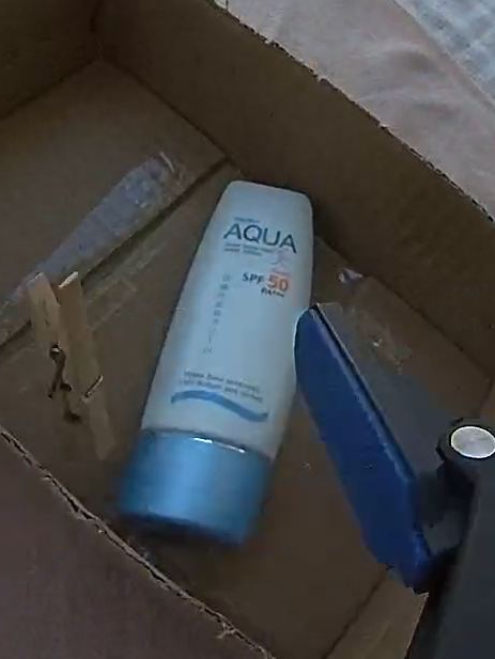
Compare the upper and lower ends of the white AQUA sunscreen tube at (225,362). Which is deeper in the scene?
the upper end
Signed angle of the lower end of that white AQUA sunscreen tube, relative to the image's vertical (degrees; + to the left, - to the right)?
14
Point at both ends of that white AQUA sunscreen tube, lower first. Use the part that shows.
(178,535) and (264,185)
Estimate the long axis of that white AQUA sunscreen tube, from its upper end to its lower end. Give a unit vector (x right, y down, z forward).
x=-0.17, y=0.84, z=-0.51
